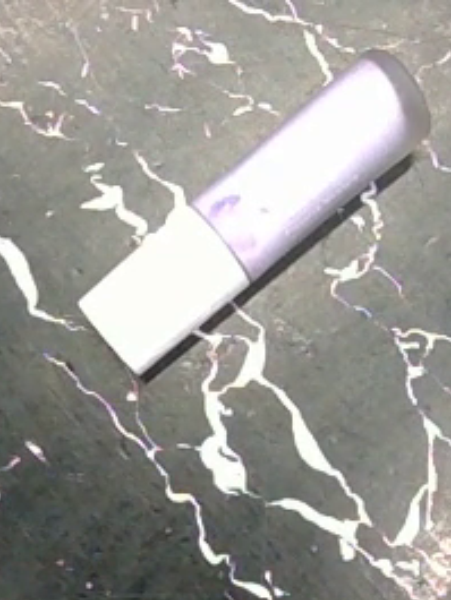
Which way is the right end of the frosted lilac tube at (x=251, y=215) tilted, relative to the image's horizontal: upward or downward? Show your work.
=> Ends: right (x=413, y=80); left (x=104, y=338)
Result: Up
